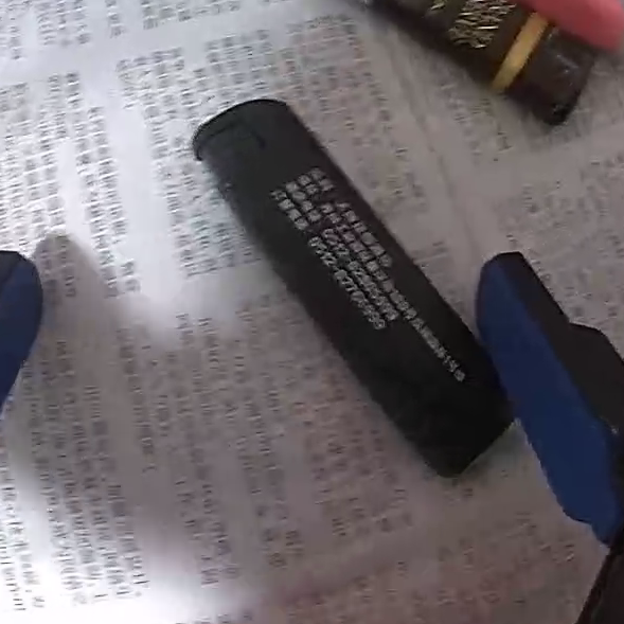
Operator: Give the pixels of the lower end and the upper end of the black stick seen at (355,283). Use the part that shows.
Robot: (488,453) and (224,109)
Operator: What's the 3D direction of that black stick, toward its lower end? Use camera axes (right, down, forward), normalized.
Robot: (0.59, 0.81, -0.07)
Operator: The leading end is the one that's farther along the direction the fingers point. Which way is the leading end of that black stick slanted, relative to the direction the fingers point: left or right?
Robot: Left.
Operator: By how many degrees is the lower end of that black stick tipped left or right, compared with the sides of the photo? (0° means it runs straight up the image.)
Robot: Right by 37 degrees.
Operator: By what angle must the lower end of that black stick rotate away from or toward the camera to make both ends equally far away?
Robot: Turn it away from the camera by 5 degrees.
